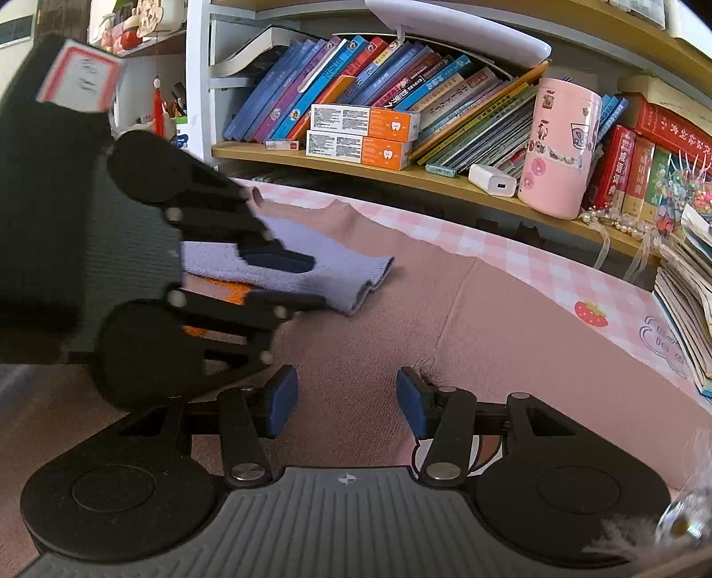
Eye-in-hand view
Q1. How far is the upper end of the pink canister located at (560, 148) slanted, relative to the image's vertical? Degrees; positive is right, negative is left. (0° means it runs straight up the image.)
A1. 9

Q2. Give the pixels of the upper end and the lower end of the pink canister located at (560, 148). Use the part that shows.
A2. (568, 82) and (547, 214)

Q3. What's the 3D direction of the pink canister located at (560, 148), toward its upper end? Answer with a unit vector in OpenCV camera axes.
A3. (0.05, -0.86, -0.52)

